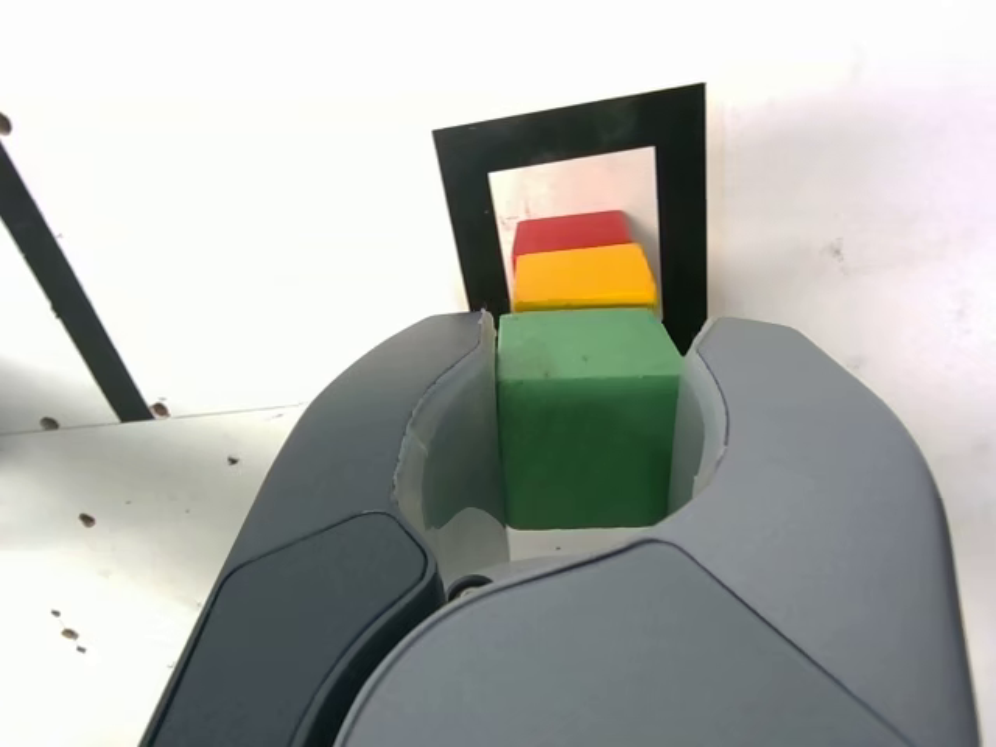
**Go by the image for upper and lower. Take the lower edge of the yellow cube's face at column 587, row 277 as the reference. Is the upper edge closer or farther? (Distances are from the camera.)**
Farther.

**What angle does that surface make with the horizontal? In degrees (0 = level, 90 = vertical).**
87 degrees.

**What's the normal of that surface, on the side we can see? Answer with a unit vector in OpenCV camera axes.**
[-0.12, -0.84, -0.53]

